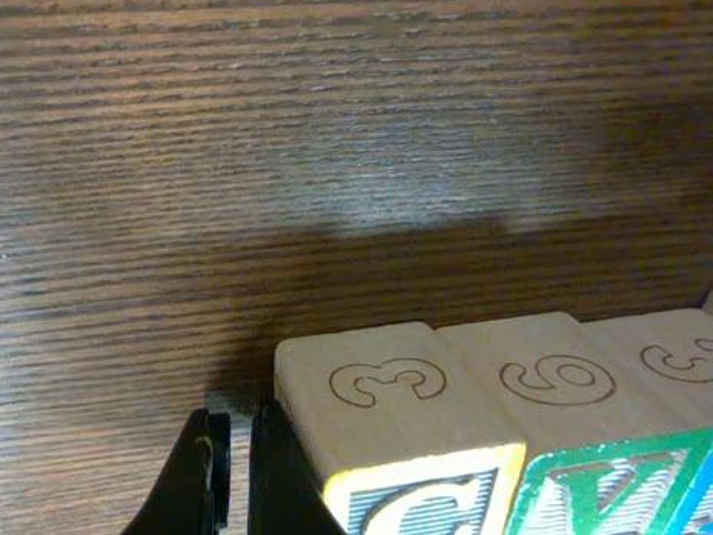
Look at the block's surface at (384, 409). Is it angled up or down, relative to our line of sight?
up

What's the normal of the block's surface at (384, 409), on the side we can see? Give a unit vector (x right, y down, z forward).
[0.06, -0.85, -0.53]

